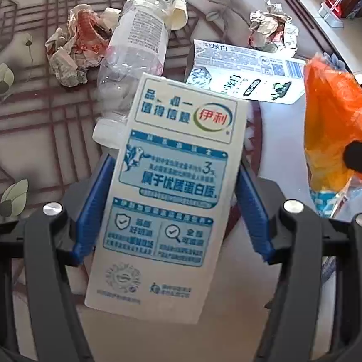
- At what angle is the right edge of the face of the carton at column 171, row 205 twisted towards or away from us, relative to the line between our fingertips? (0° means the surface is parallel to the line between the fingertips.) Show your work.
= Normal (right, down, forward): (0.14, 0.09, -0.99)
Line between the fingertips: (1.00, 0.00, 0.04)
Result: Away by 6 deg.
